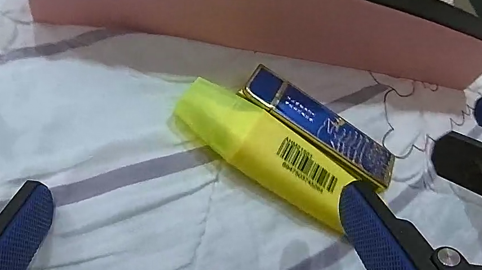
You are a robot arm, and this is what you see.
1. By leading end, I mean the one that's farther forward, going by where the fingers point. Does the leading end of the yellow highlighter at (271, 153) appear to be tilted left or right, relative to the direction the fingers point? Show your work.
Ends: left (185, 90); right (355, 214)
Axis, right to left (right, down, forward): x=-0.80, y=-0.59, z=-0.03
Fingers: x=-0.14, y=-0.40, z=0.90
Result: left
